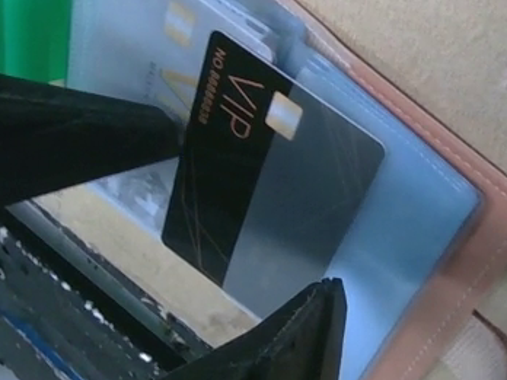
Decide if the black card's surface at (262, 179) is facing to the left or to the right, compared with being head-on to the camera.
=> Left
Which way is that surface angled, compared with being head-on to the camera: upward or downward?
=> Down
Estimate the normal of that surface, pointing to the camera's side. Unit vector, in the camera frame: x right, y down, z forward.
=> x=-0.61, y=0.46, z=-0.64
